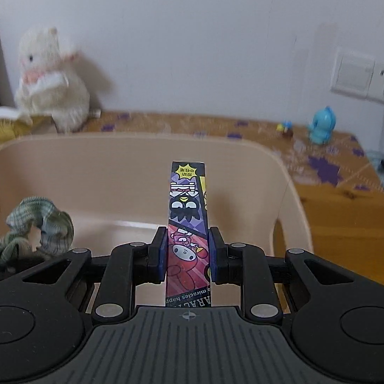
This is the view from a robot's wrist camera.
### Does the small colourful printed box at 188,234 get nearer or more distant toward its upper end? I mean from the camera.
more distant

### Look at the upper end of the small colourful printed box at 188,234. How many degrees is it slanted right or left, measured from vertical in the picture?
left by 1°

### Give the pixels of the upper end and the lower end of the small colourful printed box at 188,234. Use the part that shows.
187,161 and 189,307

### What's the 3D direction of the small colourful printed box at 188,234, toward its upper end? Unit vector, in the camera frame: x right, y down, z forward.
x=-0.02, y=-0.70, z=0.71

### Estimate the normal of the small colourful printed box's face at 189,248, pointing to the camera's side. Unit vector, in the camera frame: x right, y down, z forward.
x=0.02, y=-0.71, z=-0.70

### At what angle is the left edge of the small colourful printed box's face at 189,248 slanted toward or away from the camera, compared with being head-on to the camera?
toward the camera by 1°

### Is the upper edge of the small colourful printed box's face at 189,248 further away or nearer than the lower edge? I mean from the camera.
further away

